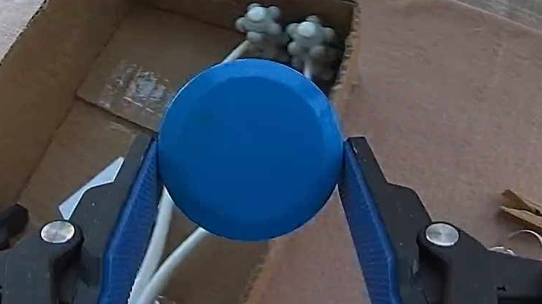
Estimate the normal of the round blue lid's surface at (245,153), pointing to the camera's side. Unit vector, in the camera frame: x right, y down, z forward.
[0.01, 0.08, -1.00]

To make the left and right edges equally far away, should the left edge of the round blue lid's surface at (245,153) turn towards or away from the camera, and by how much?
Turn it 3 deg towards the camera

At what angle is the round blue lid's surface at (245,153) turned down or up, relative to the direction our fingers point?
25 deg up

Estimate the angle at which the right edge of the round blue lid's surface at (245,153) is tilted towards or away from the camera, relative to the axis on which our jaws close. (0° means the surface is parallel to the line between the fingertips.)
3 deg towards

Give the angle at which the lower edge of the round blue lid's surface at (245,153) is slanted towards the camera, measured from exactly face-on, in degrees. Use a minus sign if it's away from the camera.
-5

